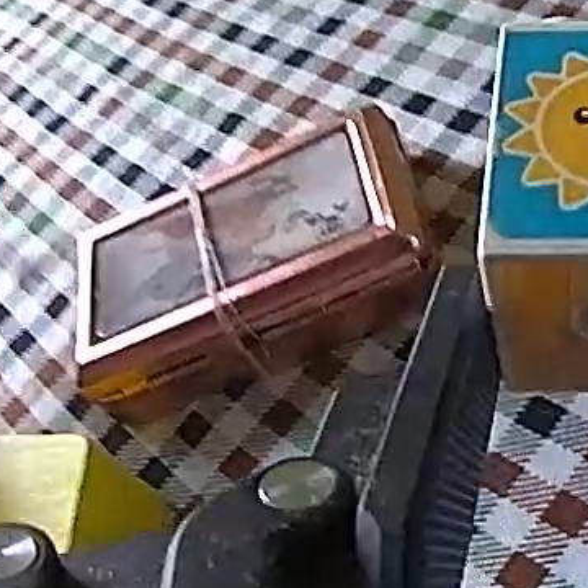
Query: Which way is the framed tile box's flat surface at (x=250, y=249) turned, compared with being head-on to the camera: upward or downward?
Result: upward
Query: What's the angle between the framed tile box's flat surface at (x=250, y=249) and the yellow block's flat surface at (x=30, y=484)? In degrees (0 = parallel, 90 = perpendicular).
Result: 4°
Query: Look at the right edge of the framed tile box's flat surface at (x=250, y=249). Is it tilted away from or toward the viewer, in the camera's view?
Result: toward the viewer
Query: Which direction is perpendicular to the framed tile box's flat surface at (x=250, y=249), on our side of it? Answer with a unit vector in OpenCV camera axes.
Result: [-0.44, -0.57, -0.69]
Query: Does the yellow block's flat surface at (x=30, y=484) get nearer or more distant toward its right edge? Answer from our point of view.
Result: nearer
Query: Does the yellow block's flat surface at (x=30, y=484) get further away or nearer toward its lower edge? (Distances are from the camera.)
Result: nearer
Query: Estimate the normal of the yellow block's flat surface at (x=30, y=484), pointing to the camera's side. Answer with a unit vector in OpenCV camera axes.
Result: [-0.44, -0.52, -0.73]
